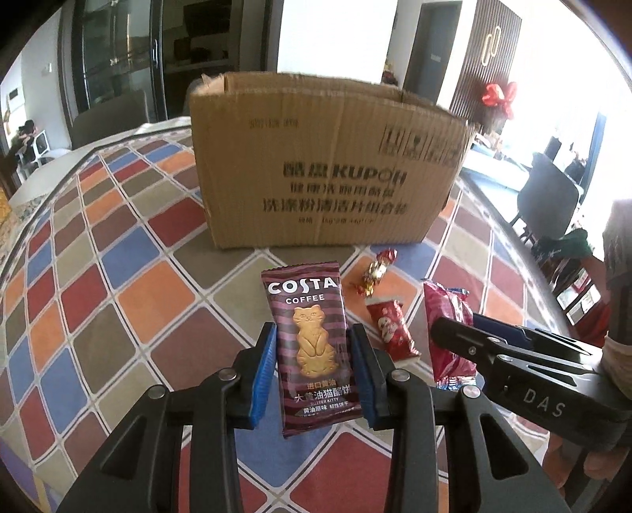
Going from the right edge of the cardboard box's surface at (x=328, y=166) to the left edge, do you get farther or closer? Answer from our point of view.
closer
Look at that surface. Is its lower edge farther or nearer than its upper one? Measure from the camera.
farther
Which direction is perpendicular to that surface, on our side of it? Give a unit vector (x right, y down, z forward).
(0.14, 0.77, -0.63)
